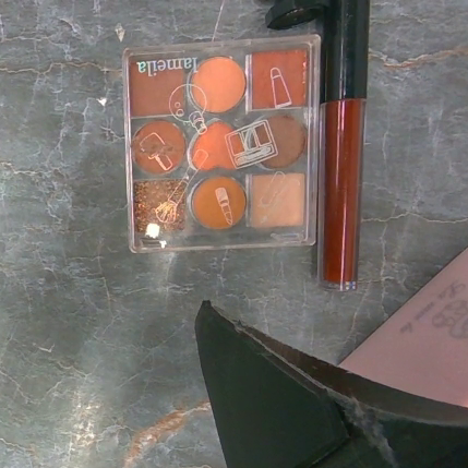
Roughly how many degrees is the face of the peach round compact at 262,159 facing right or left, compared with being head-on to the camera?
right by 20°

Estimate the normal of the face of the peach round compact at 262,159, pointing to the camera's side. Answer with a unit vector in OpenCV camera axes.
x=0.29, y=0.17, z=-0.94

